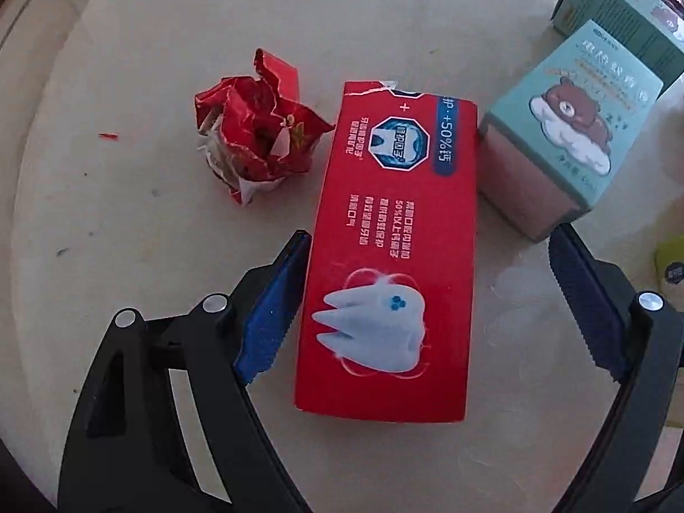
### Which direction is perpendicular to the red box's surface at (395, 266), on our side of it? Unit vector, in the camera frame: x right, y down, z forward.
x=-0.10, y=-0.21, z=-0.97

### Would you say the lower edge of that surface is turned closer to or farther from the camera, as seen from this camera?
closer

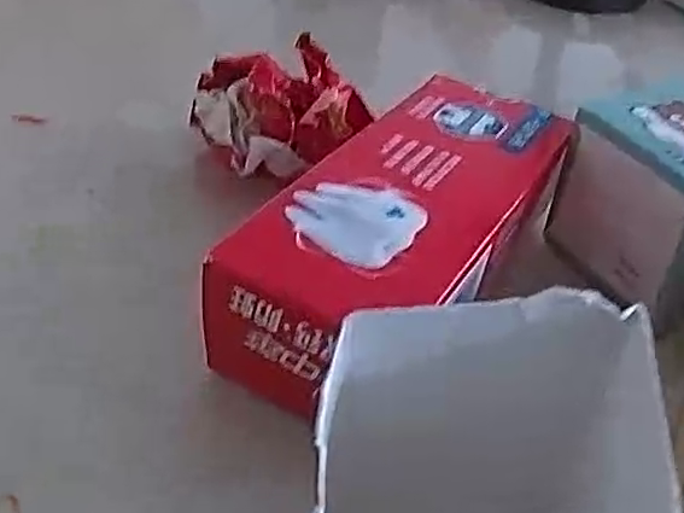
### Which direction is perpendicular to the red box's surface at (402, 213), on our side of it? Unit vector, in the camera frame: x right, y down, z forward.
x=0.02, y=-0.75, z=-0.66

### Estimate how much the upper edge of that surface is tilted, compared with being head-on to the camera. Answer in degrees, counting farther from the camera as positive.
52

